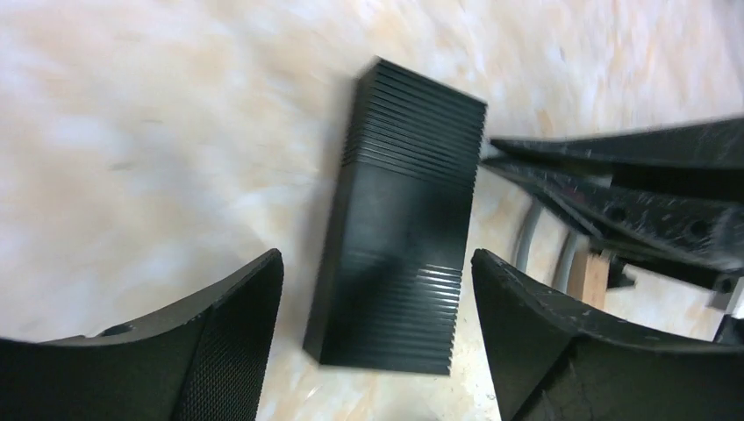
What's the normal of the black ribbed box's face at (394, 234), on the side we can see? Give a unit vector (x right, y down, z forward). [0.45, -0.06, -0.89]
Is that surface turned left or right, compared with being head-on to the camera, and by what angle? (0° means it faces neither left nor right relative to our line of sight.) right by 30°
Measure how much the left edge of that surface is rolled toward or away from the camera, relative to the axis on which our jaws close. toward by 28°
